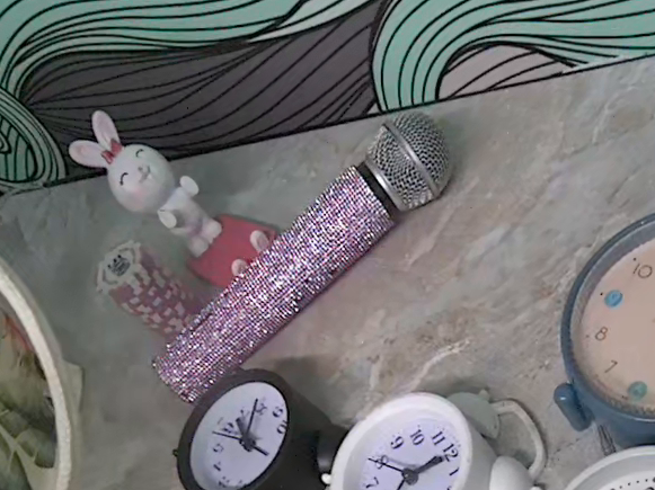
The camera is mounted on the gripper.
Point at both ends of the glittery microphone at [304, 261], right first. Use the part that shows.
[441, 132] and [170, 388]
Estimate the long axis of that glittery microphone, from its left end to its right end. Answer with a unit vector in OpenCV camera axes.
(0.76, -0.65, -0.06)
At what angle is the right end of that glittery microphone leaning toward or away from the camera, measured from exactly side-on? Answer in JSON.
{"direction": "toward", "degrees": 6}
